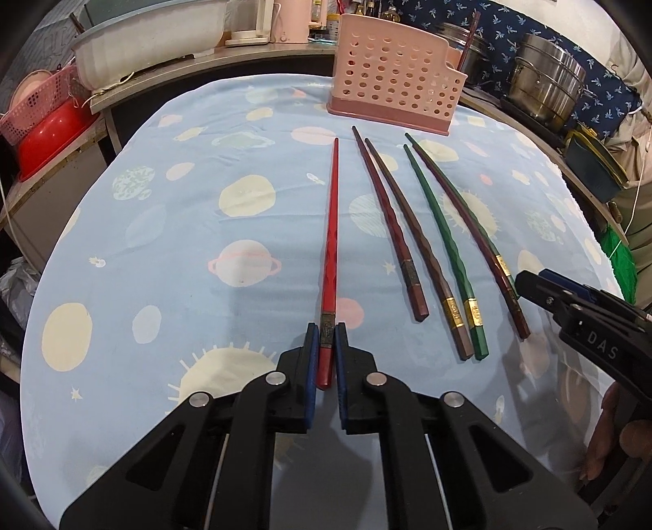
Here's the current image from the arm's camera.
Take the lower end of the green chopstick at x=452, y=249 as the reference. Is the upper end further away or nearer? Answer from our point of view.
further away

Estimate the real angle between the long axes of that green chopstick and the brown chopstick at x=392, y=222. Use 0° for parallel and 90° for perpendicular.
5 deg

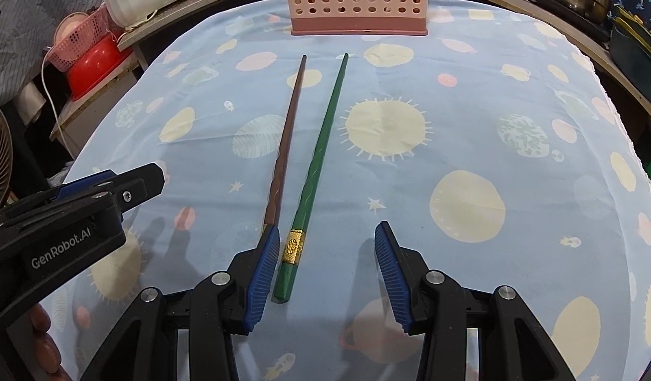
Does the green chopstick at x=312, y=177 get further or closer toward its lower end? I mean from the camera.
closer

